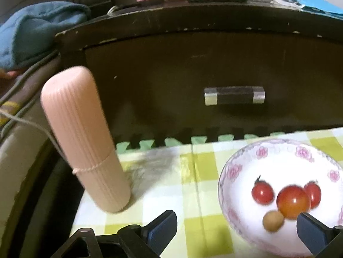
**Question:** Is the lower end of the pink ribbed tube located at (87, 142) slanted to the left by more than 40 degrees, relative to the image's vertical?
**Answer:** no

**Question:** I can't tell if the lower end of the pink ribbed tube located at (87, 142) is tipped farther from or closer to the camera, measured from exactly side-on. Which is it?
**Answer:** farther from the camera

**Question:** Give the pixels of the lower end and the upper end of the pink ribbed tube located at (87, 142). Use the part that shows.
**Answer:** (119, 210) and (64, 70)

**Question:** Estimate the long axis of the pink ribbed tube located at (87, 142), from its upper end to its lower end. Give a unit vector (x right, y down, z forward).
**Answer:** x=0.10, y=0.81, z=0.57

